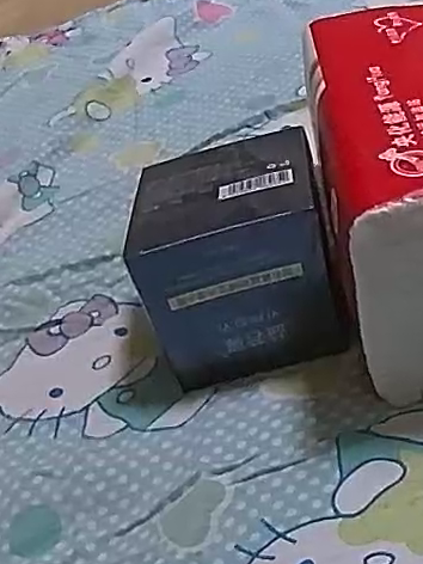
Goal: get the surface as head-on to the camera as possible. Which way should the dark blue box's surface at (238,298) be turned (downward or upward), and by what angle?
turn it upward by 35°
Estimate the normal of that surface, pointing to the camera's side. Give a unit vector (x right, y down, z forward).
[-0.02, 0.55, -0.84]
